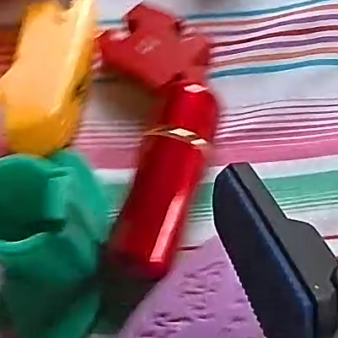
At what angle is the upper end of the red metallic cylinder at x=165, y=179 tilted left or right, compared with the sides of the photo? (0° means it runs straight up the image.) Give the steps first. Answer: Ends: upper x=198, y=82; lower x=128, y=274
Result: right by 20 deg
